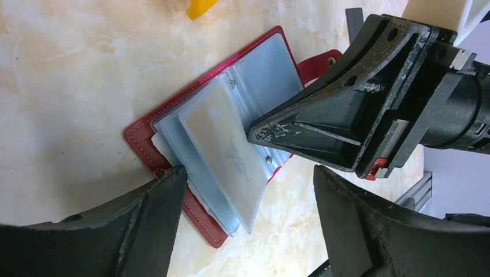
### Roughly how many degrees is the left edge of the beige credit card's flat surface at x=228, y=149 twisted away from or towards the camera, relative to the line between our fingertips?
58° towards the camera

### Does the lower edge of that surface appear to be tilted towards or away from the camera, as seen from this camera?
towards the camera

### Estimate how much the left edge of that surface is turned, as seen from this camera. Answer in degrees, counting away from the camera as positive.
-54

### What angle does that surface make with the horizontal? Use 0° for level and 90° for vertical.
18°

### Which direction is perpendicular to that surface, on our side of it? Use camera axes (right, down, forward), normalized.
[0.84, -0.14, -0.53]

